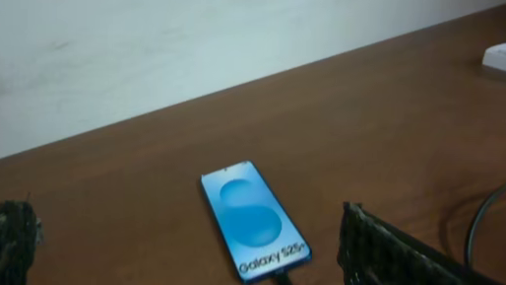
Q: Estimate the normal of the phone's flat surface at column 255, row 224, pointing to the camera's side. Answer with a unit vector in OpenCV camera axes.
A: (-0.11, -0.79, -0.61)
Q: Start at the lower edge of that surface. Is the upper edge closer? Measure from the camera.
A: no
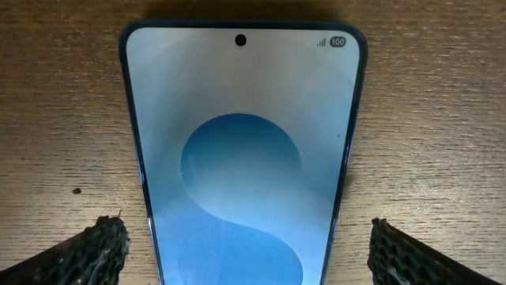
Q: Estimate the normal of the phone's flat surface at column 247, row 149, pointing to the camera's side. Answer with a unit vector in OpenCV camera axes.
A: (-0.03, 0.37, -0.93)
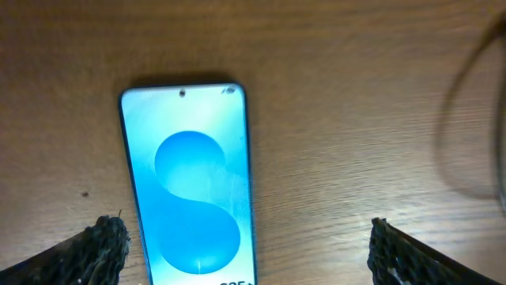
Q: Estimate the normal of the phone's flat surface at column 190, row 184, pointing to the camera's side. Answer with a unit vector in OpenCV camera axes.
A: (0.09, 0.23, -0.97)
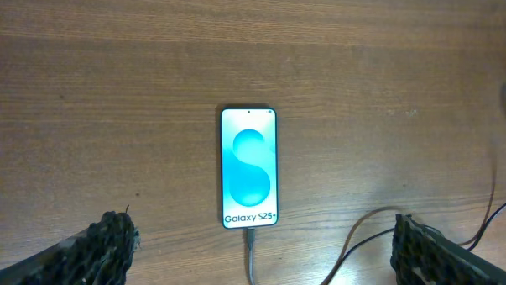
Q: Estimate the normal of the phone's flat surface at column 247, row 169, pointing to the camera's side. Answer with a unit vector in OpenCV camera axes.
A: (0.16, 0.03, -0.99)
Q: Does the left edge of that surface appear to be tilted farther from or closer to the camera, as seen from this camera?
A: closer
